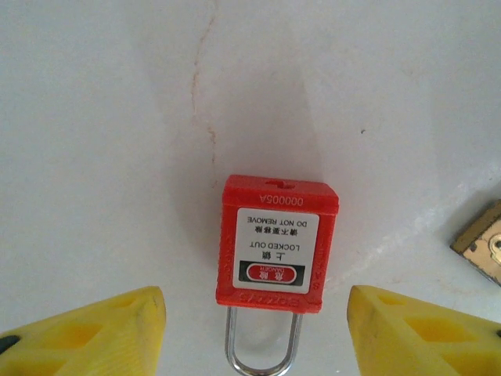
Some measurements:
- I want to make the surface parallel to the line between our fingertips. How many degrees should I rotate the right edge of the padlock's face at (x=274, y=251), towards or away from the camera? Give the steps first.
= Normal (right, down, forward): [-0.02, 0.25, -0.97]
Line between the fingertips: [1.00, -0.02, -0.02]
Result: 0 degrees
